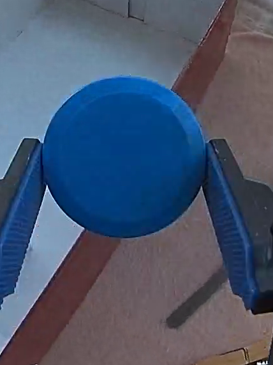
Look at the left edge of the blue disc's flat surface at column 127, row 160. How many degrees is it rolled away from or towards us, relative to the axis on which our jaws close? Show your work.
Normal (right, down, forward): [0.04, 0.17, -0.99]
Line between the fingertips: [1.00, 0.00, 0.04]
Result: 0 degrees
